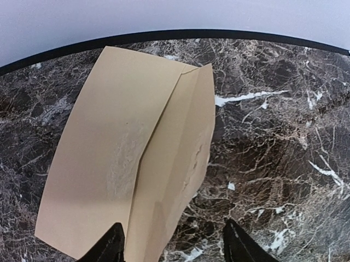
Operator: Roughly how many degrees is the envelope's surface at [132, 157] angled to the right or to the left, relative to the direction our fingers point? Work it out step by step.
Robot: Normal (right, down, forward): (0.09, -0.27, -0.96)
Fingers: (-0.02, -0.40, 0.92)
Result: 7° right
